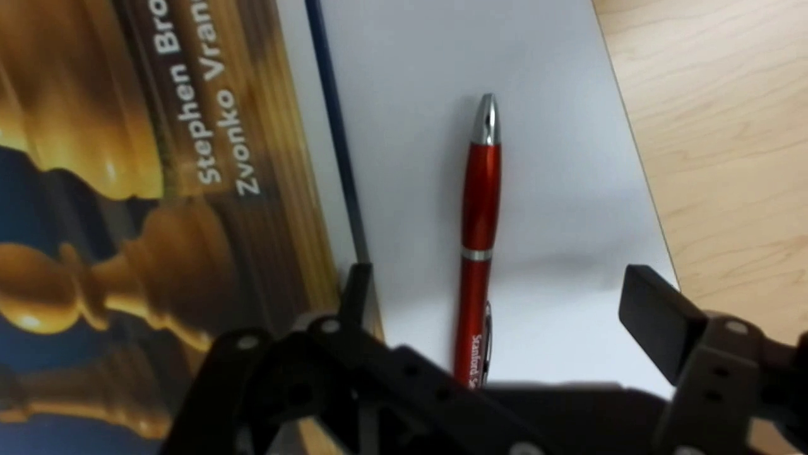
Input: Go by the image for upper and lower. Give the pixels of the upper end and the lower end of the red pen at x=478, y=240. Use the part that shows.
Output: x=486, y=93 and x=470, y=388
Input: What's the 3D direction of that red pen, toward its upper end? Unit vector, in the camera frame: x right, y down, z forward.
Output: [-0.02, -0.91, -0.41]
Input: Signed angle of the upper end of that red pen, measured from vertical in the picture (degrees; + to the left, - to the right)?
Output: -3
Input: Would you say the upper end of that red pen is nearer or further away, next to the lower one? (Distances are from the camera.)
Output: Nearer.
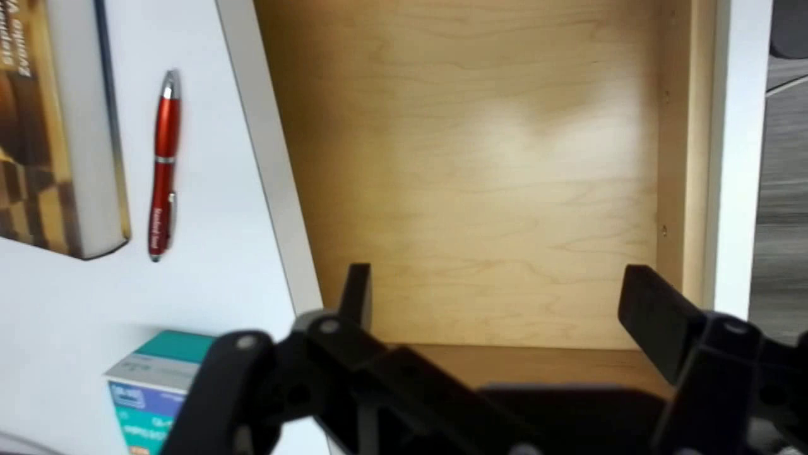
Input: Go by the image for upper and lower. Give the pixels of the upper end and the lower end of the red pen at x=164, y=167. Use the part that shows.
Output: x=171, y=68 and x=158, y=262
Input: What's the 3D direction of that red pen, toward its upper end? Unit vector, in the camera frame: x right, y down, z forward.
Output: [0.28, -0.87, -0.42]
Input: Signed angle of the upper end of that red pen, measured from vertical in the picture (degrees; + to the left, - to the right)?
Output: -4
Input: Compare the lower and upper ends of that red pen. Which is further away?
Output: Lower.
